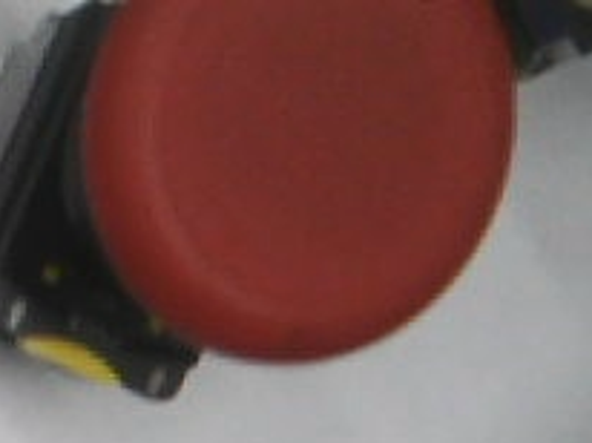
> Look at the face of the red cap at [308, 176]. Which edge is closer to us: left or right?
left
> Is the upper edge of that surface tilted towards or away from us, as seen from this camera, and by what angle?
away by 7°
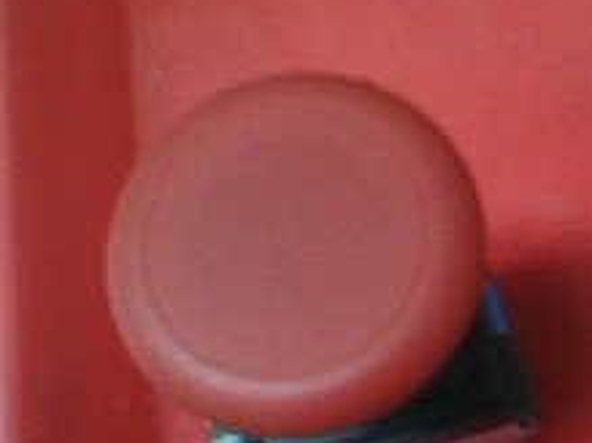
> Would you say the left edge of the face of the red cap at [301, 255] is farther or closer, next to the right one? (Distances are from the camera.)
farther
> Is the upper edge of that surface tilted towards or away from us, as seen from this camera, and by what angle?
away by 17°
